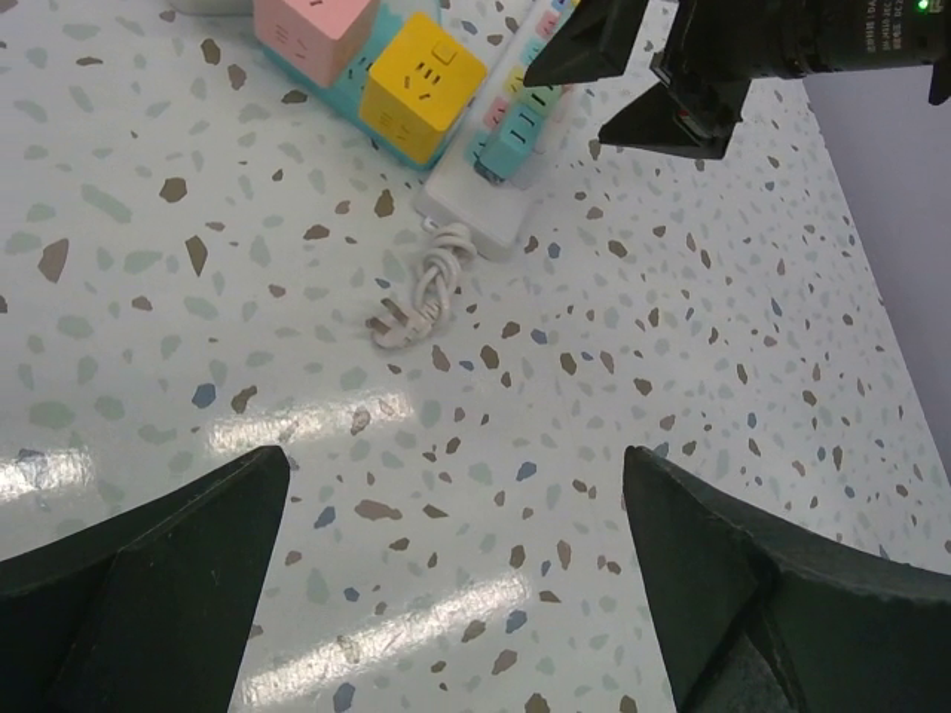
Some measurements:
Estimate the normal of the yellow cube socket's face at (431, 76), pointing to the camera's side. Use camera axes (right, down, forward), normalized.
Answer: x=0.29, y=-0.02, z=-0.96
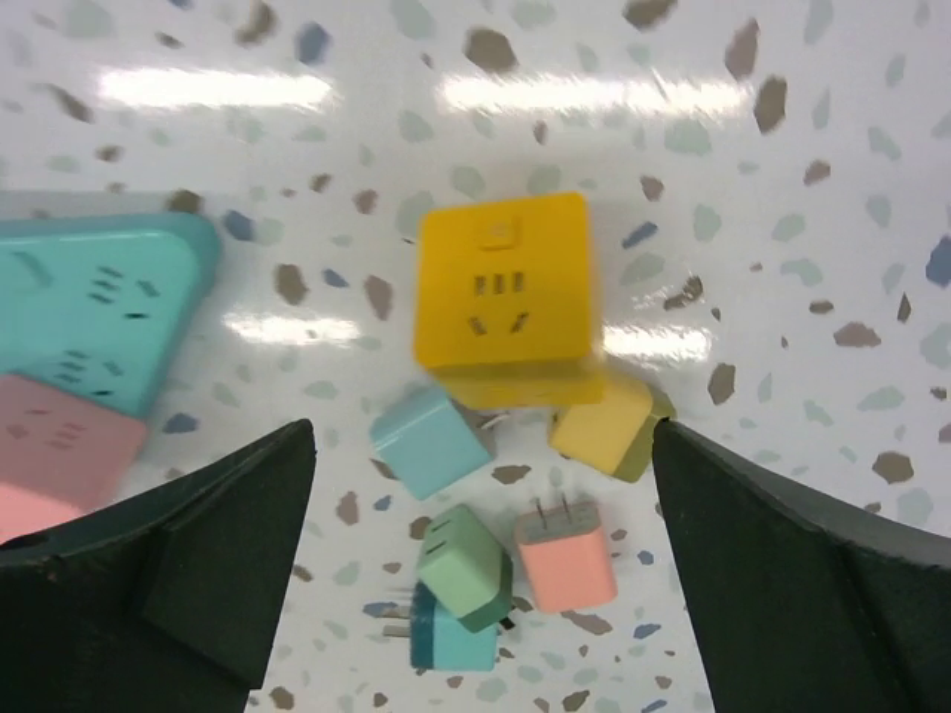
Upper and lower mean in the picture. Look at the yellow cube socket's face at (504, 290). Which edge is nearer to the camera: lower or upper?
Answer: Lower.
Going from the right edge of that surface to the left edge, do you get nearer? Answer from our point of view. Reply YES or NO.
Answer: NO
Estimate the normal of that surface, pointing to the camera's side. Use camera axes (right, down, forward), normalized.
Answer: x=-0.27, y=-0.29, z=-0.92
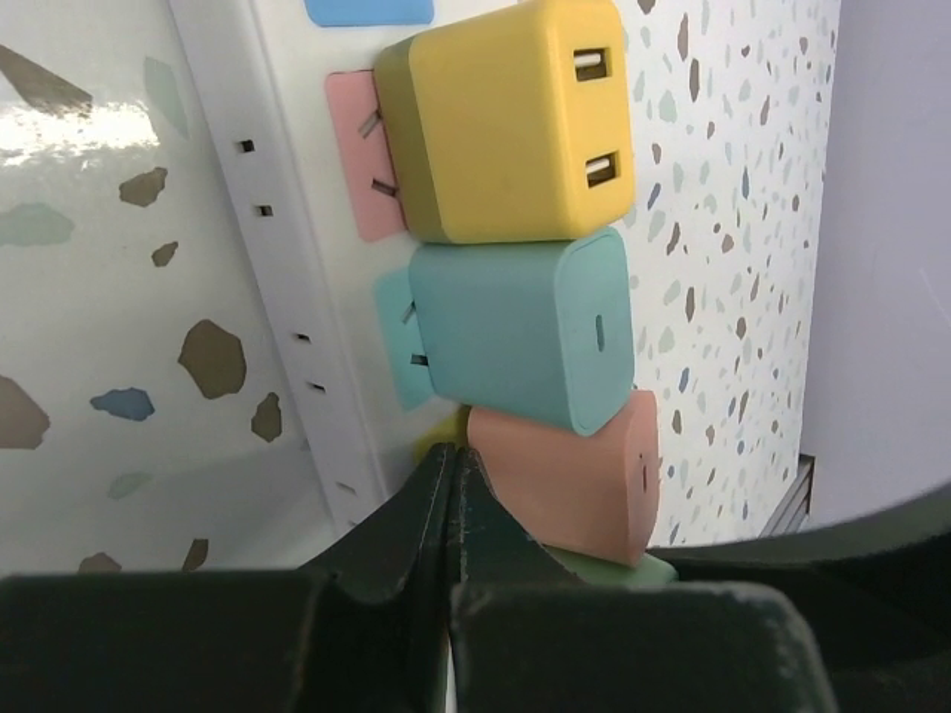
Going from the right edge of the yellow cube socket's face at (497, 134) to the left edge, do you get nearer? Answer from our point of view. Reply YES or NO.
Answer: NO
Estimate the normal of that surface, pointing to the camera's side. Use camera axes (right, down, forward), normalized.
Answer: x=-0.53, y=0.40, z=-0.75
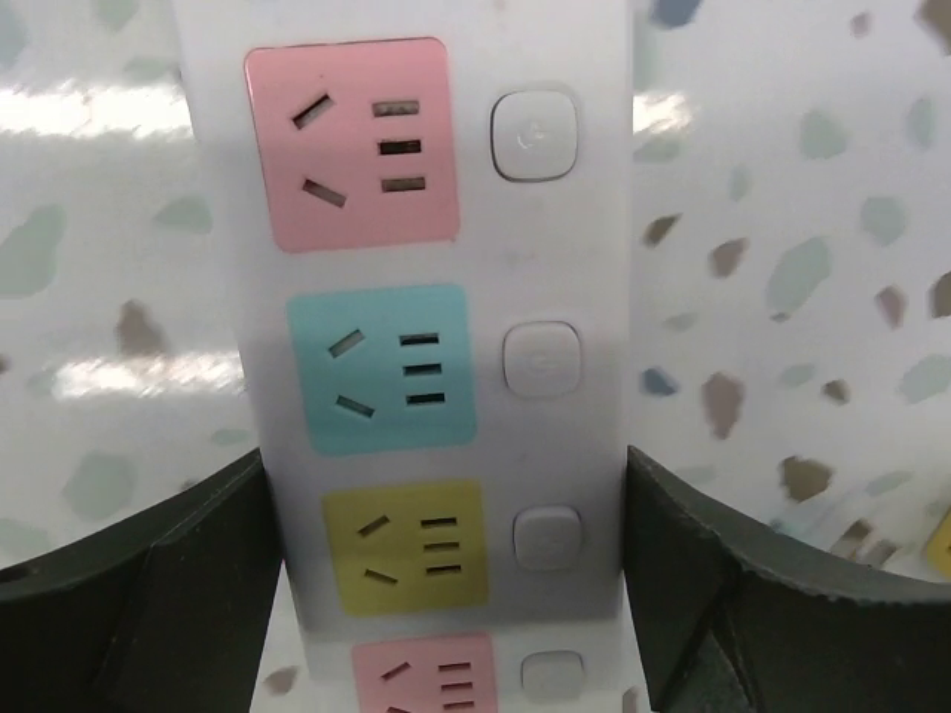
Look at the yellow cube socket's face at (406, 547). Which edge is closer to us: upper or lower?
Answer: Upper.
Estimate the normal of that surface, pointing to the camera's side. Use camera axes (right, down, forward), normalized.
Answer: x=0.06, y=0.29, z=-0.96
